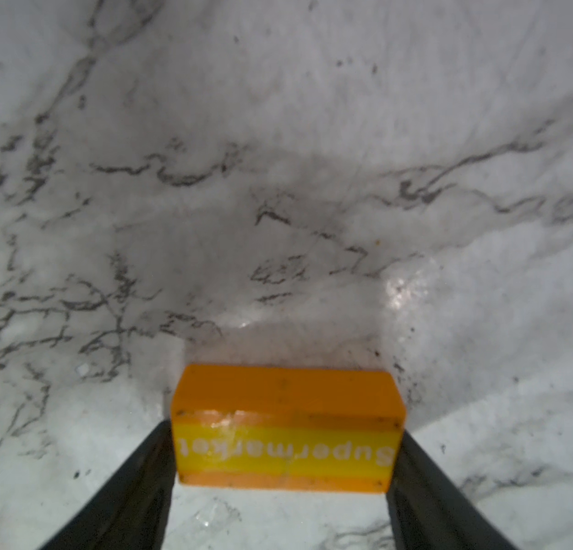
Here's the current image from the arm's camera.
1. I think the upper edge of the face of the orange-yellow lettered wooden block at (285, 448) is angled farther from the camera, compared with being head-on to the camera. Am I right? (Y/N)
N
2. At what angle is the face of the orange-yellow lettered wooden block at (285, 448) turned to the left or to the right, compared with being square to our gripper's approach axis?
to the left by 2 degrees
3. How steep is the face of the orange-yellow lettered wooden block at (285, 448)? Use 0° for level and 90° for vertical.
3 degrees
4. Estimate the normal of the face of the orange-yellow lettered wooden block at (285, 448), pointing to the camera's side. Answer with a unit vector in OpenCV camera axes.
x=0.00, y=0.36, z=-0.93
